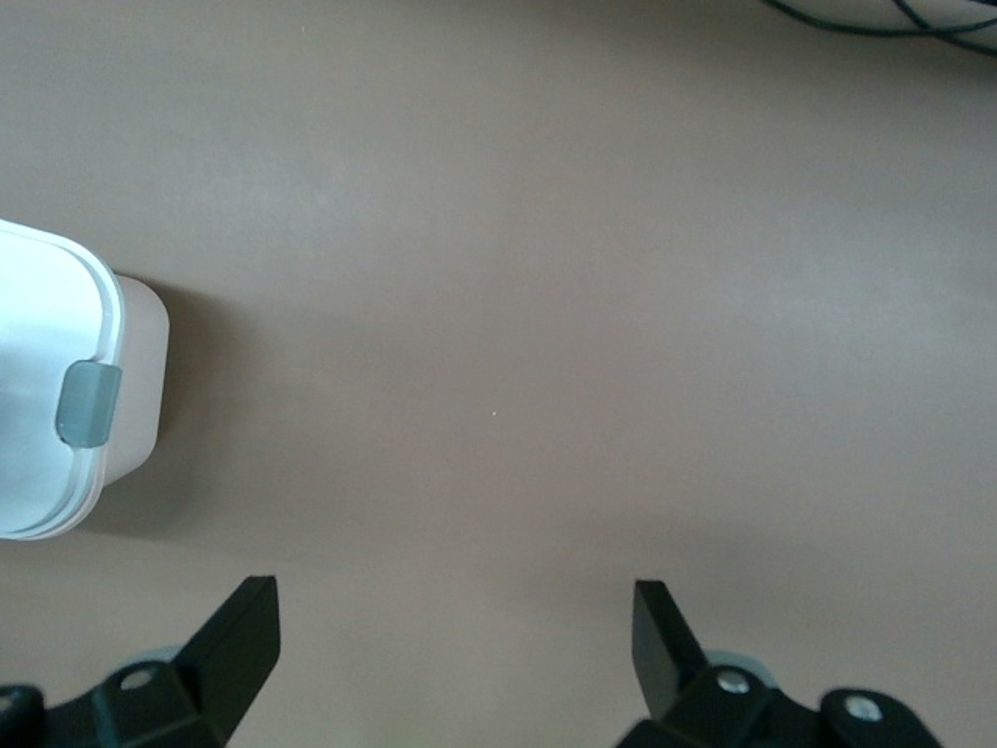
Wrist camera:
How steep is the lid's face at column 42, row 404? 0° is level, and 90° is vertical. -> 3 deg
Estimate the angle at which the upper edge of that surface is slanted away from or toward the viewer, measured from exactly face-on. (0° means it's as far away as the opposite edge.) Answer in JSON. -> {"direction": "toward", "degrees": 9}
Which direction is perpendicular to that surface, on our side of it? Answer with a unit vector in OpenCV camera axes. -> (0.07, 0.10, -0.99)
